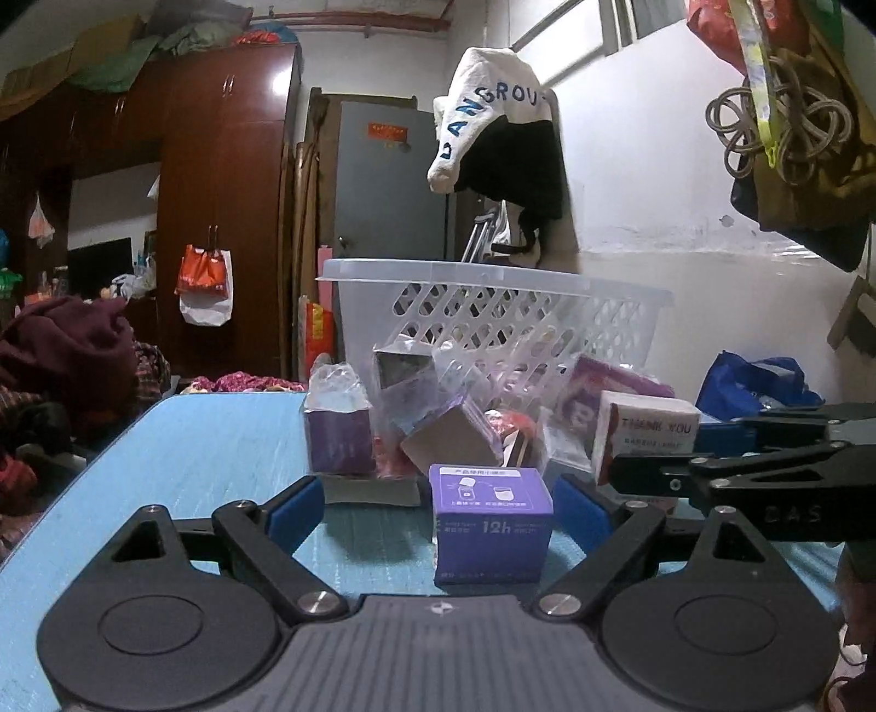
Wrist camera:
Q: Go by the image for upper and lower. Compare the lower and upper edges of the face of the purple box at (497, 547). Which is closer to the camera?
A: the upper edge
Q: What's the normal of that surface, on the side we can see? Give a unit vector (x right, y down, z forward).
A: x=-0.03, y=0.24, z=-0.97
